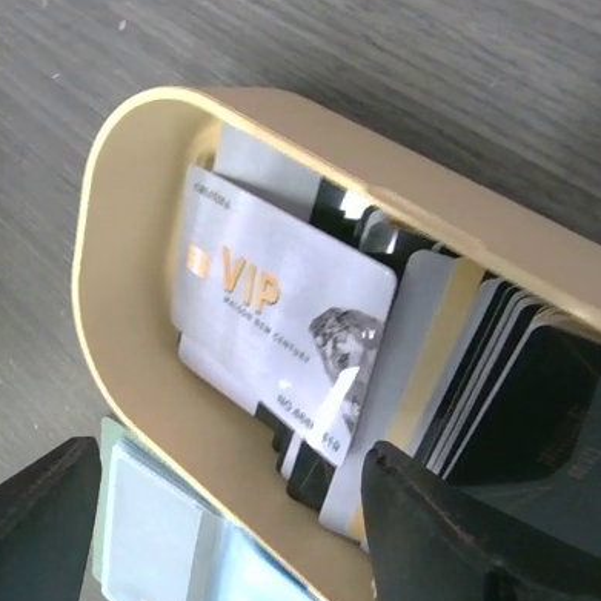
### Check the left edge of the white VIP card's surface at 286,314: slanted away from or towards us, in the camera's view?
away from us

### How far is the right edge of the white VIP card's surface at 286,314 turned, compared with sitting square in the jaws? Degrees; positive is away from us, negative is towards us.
-52

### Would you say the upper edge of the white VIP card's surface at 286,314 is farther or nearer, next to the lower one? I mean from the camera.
nearer

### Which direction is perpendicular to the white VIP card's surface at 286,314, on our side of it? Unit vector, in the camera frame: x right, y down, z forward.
[-0.73, 0.12, -0.67]

